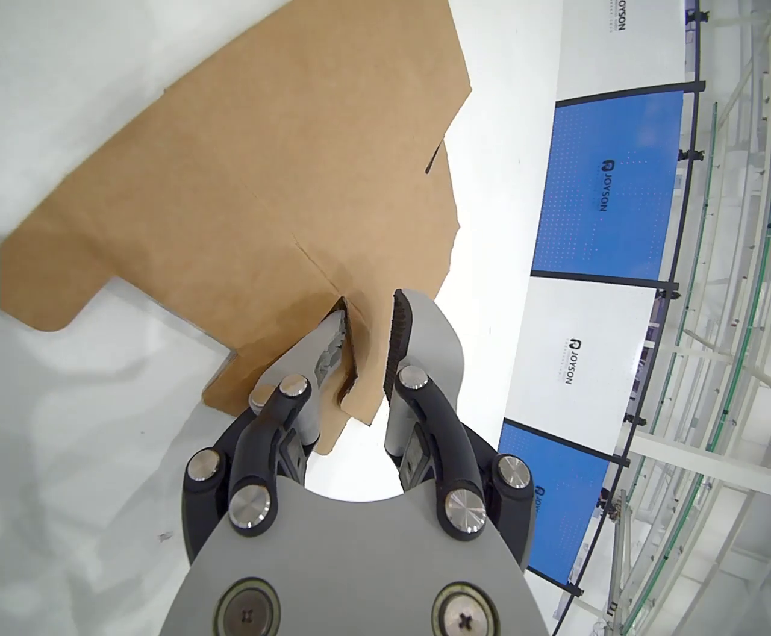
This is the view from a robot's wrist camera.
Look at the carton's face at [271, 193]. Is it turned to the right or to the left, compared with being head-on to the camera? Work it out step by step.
Normal (right, down, forward): (0.78, 0.20, -0.59)
Result: right
